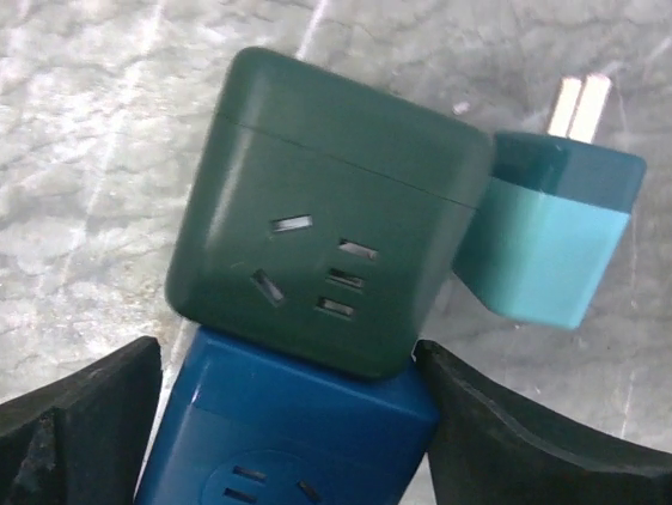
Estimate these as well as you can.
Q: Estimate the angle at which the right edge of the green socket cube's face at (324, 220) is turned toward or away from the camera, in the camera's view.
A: Away by 5°.
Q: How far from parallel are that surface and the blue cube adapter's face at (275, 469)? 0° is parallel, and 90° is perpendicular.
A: 2°.
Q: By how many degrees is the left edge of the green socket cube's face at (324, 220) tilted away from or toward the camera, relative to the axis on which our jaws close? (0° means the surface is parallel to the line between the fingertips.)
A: Toward by 3°.
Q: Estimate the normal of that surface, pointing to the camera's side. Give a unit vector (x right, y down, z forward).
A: x=0.11, y=0.19, z=-0.98
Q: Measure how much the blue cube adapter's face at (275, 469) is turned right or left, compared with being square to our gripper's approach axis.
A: Right by 2°.
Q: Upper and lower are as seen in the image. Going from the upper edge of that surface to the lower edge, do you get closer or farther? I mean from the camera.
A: Farther.
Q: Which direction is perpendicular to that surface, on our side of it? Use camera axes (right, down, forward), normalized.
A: x=0.08, y=0.19, z=-0.98
